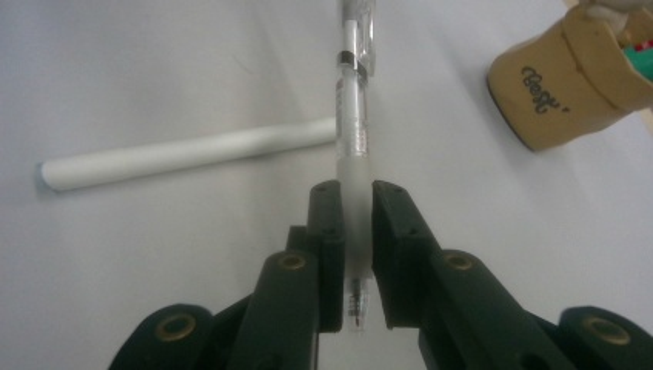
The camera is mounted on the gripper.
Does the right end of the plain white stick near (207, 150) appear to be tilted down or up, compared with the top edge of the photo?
up

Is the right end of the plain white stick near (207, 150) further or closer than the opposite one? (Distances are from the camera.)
further

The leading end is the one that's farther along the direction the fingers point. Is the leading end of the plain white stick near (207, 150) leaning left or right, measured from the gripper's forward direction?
right

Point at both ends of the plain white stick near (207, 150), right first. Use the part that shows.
(336, 129) and (41, 177)

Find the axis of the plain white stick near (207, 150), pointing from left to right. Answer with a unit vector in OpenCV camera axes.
x=0.87, y=-0.21, z=0.45

